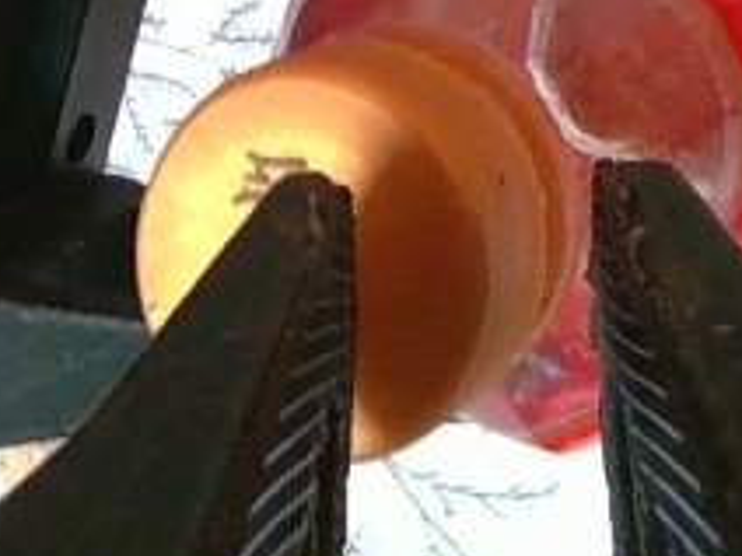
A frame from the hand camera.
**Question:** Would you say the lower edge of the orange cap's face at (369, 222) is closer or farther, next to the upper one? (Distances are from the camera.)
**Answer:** Farther

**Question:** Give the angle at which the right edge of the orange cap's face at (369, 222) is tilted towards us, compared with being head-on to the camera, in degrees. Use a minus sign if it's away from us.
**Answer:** 21

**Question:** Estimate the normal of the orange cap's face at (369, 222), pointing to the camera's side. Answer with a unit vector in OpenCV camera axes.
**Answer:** x=-0.36, y=0.17, z=-0.92

